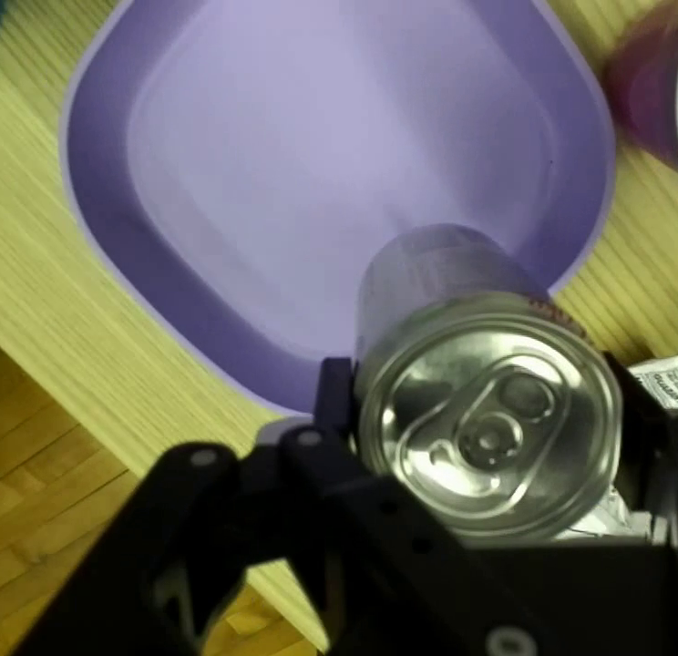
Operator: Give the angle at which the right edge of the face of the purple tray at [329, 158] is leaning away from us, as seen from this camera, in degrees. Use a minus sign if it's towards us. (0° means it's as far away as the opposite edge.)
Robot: -6
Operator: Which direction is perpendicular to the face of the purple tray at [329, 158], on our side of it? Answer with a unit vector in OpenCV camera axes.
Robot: x=-0.09, y=0.34, z=-0.94
